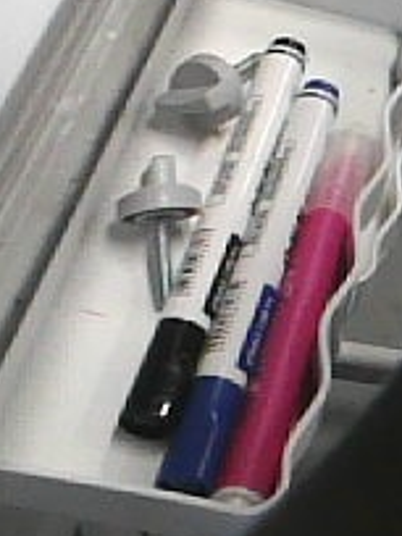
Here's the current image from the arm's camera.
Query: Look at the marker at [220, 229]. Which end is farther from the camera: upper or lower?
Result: upper
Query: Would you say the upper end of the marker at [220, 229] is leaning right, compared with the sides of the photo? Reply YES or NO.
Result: YES
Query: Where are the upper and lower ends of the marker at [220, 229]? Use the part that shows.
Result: [293, 39] and [140, 436]
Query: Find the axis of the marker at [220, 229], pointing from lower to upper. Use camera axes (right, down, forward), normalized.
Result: [0.29, -0.83, 0.48]
